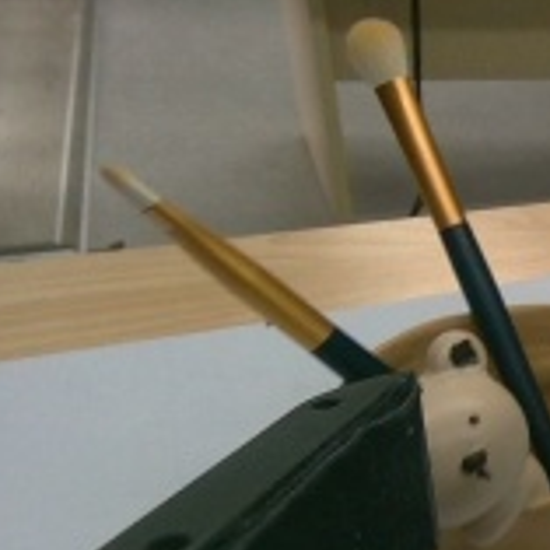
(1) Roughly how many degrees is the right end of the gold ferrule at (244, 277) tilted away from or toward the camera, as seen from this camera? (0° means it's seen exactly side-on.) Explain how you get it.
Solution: Ends: right (323, 341); left (155, 205)
Axis, left to right (right, down, forward): x=0.73, y=0.68, z=0.05
Result: Away by 2 degrees
